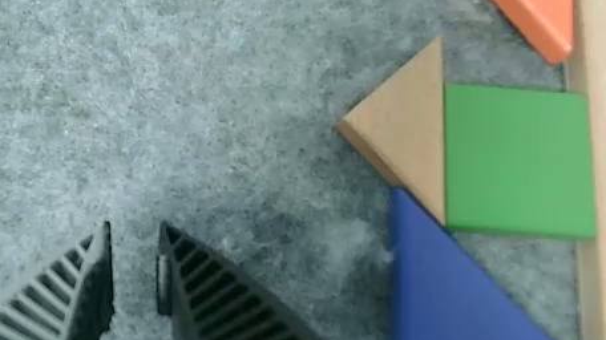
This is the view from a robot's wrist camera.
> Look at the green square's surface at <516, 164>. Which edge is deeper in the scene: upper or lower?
upper
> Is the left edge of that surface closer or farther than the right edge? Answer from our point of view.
closer
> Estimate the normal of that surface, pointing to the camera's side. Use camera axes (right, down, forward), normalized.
[0.18, -0.20, -0.96]
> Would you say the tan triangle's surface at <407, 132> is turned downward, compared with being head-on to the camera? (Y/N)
N
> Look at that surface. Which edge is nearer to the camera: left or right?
left
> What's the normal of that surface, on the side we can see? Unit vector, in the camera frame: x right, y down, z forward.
[0.20, -0.23, -0.95]
